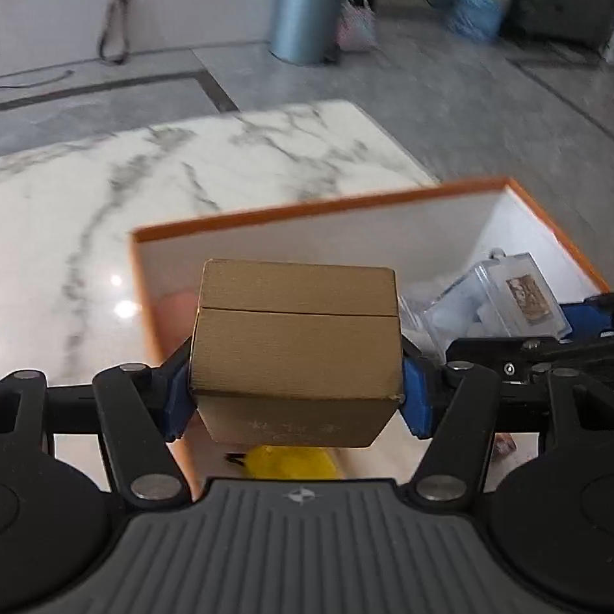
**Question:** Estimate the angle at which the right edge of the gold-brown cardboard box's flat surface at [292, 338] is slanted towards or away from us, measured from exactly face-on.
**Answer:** 1 deg away from us

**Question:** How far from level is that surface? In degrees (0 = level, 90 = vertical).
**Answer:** 13 deg

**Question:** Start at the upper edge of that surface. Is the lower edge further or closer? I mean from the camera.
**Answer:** Closer

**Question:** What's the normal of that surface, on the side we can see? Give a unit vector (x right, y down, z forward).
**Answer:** [0.04, -0.47, -0.88]

